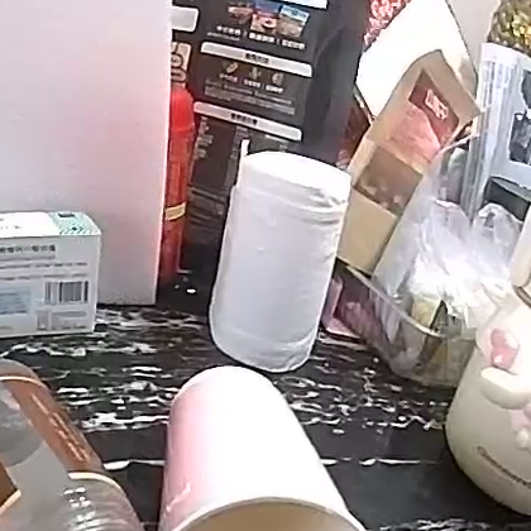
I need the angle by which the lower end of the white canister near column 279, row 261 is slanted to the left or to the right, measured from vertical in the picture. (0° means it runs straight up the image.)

left by 11 degrees

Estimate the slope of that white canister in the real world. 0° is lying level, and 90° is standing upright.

89 degrees

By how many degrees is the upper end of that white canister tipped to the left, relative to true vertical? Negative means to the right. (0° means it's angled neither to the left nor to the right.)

0

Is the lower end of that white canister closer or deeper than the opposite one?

deeper

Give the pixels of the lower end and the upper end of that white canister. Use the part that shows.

column 256, row 369 and column 298, row 154

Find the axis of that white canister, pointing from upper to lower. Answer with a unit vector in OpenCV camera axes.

[-0.21, 0.91, 0.37]

